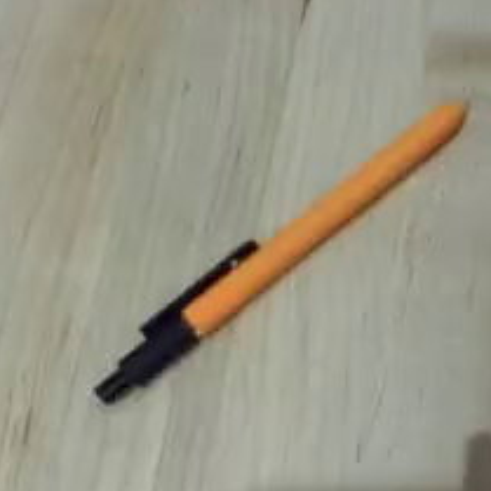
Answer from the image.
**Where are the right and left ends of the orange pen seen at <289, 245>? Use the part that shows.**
<466, 107> and <96, 394>

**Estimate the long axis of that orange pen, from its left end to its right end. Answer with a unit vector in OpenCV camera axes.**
x=0.78, y=-0.62, z=0.06

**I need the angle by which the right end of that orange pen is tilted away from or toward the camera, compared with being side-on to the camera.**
Away by 6°

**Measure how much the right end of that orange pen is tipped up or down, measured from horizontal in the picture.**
Up by 38°

